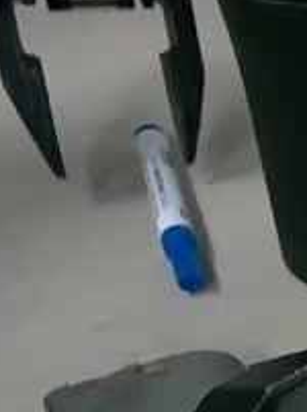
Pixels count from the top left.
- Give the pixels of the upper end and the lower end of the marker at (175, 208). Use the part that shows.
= (150, 122) and (200, 292)
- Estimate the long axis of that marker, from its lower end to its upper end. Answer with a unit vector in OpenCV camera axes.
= [-0.11, -0.51, 0.86]
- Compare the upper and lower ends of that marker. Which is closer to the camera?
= Lower
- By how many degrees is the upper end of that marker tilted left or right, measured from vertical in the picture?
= Left by 16 degrees
